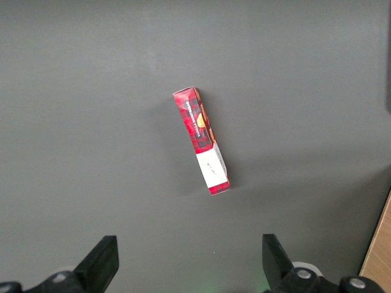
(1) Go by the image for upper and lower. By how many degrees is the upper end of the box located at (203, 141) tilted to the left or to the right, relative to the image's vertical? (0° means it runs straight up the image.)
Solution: 20 degrees left
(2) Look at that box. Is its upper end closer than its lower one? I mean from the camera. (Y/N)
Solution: Y
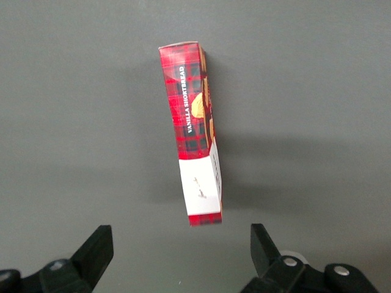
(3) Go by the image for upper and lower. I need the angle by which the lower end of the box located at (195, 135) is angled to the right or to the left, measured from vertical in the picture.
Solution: 8 degrees right
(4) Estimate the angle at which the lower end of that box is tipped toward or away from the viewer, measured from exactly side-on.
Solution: 14 degrees away
